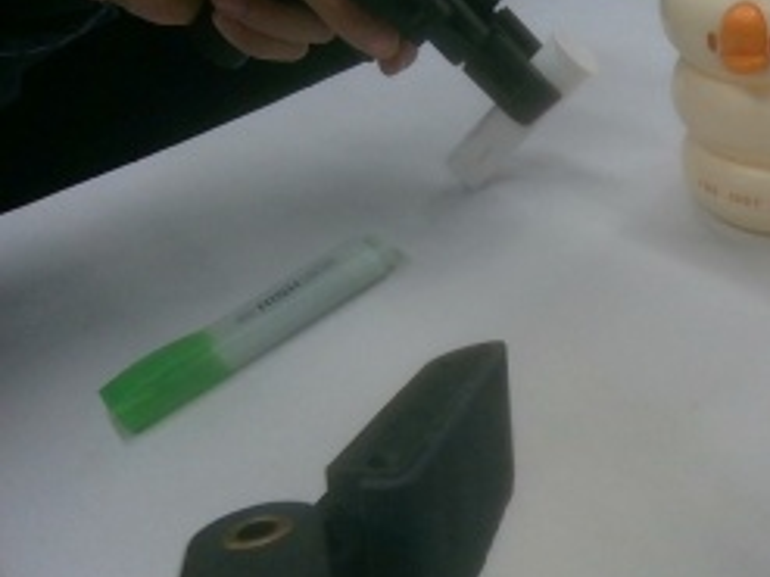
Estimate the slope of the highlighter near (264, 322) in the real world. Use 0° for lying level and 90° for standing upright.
0 degrees

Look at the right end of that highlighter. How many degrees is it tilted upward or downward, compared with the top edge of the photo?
upward by 31 degrees

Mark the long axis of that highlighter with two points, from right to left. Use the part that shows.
(393, 244) and (109, 414)

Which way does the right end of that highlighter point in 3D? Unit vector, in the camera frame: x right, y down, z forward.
x=0.81, y=-0.55, z=0.19

